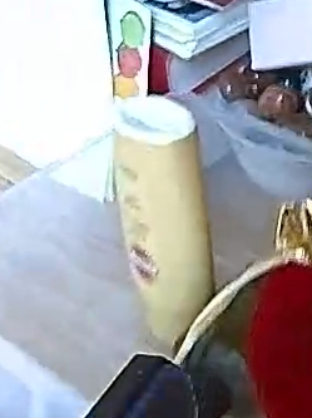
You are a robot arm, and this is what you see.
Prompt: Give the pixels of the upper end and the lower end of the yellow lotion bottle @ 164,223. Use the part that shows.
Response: 151,96 and 184,350

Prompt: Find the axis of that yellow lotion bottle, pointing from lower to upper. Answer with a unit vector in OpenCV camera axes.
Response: (-0.11, -0.84, -0.53)

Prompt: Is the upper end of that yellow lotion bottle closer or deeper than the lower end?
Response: closer

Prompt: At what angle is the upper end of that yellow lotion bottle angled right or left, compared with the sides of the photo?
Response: left by 7°

